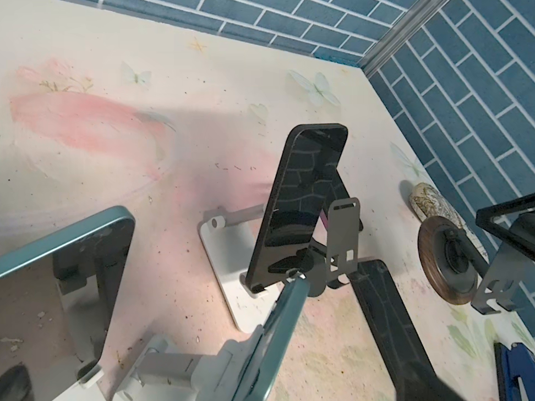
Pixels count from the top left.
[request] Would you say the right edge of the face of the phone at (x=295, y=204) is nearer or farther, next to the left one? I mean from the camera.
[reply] Farther
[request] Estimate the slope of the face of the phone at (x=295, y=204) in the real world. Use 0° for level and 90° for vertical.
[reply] 61°
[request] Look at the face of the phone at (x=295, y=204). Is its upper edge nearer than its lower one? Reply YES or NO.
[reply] YES
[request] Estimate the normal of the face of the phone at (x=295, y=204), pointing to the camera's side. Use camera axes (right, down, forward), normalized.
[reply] x=0.59, y=0.52, z=-0.62
